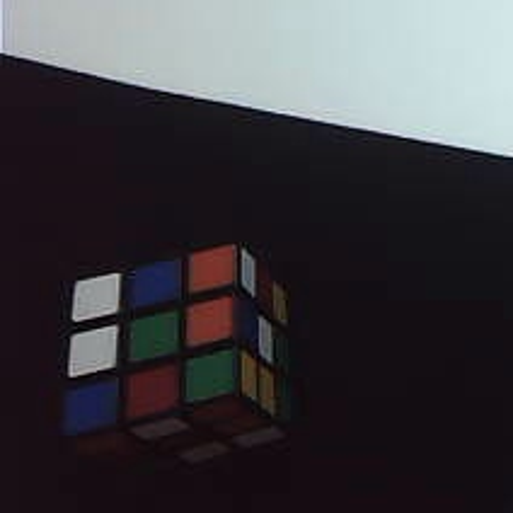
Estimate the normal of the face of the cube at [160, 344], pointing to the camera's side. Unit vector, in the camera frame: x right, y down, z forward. x=-0.33, y=-0.35, z=-0.87
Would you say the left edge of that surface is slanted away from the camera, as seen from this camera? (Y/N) Y
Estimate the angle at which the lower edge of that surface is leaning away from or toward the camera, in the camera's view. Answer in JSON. {"direction": "toward", "degrees": 19}
